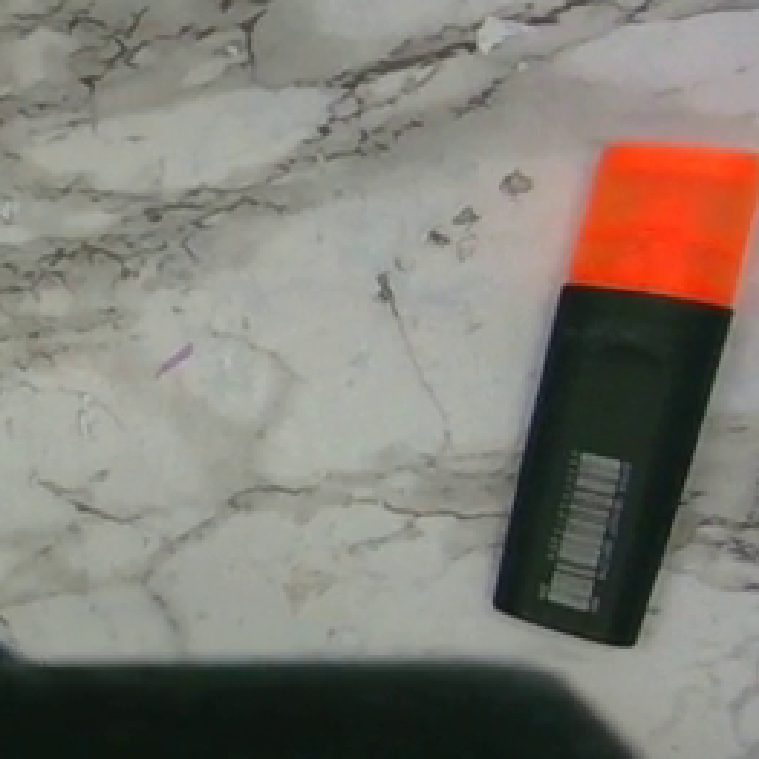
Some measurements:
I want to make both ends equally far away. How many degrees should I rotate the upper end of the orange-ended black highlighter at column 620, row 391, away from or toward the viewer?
turn it toward the viewer by 4°
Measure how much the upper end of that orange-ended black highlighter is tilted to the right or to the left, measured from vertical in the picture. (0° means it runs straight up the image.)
to the right by 14°
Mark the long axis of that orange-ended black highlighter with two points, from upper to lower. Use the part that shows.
column 681, row 144 and column 560, row 632
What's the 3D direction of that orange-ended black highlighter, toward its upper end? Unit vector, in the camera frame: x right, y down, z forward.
x=0.22, y=-0.98, z=0.04
